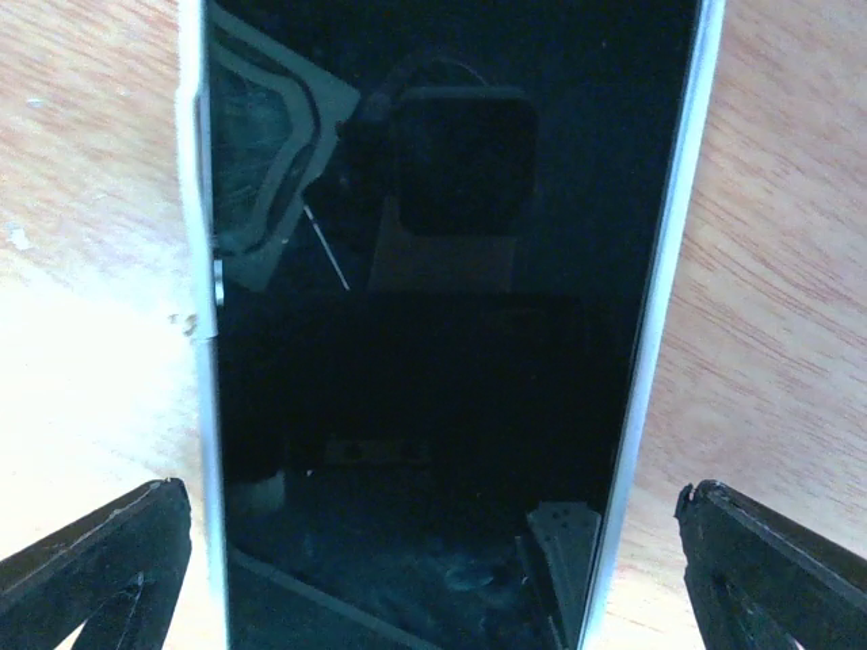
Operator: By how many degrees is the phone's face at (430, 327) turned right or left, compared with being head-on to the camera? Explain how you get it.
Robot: Normal (right, down, forward): x=0.05, y=0.23, z=-0.97
Result: 2° right
